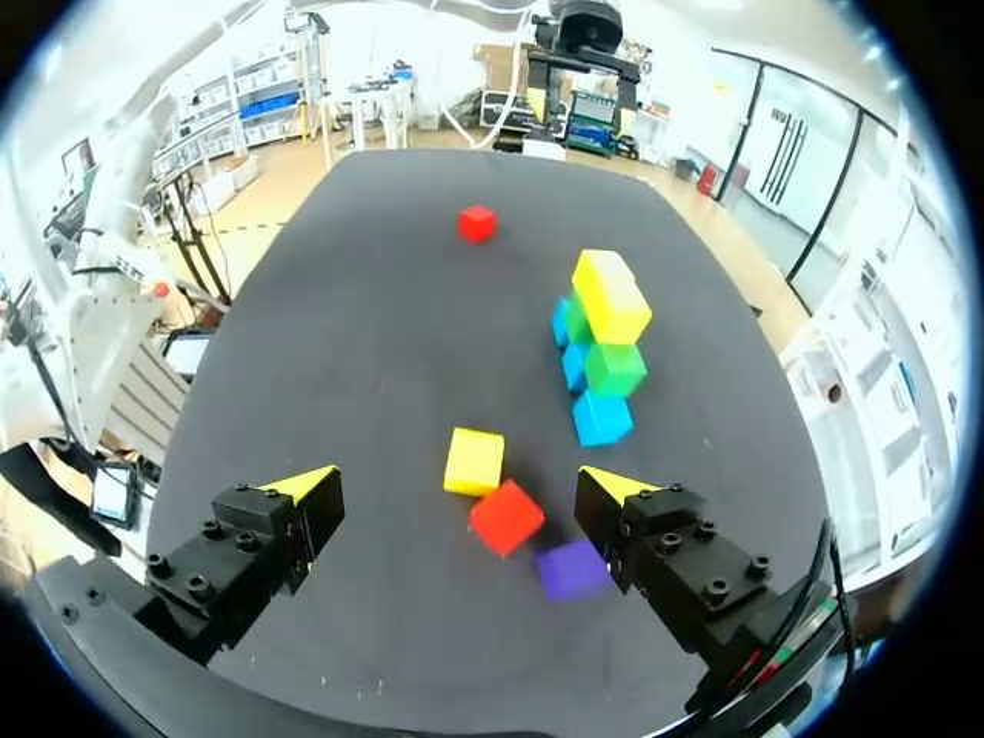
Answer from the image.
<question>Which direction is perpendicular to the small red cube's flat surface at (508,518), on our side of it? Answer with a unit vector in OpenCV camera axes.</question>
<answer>x=0.12, y=-0.57, z=-0.81</answer>
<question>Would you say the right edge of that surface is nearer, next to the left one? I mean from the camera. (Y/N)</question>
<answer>N</answer>
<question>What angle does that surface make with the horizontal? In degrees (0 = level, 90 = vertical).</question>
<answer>0°</answer>
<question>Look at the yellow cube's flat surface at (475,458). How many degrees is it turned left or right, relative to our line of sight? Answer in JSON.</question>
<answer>{"direction": "right", "degrees": 5}</answer>
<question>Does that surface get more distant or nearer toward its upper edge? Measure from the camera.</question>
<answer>more distant</answer>
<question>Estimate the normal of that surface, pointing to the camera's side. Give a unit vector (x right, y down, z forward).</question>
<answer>x=0.11, y=-0.56, z=-0.82</answer>
